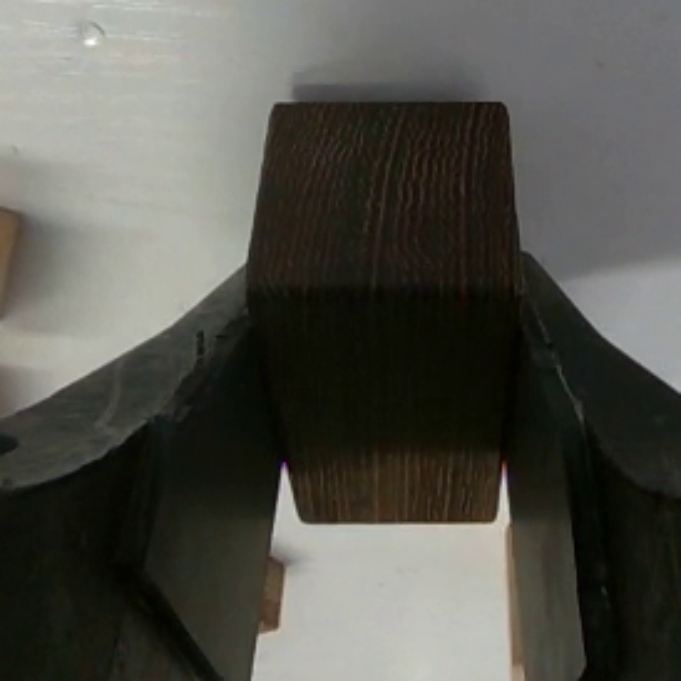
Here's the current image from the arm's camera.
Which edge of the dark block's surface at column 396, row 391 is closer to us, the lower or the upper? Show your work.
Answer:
Normal (right, down, forward): [-0.07, 0.82, -0.57]
Result: upper
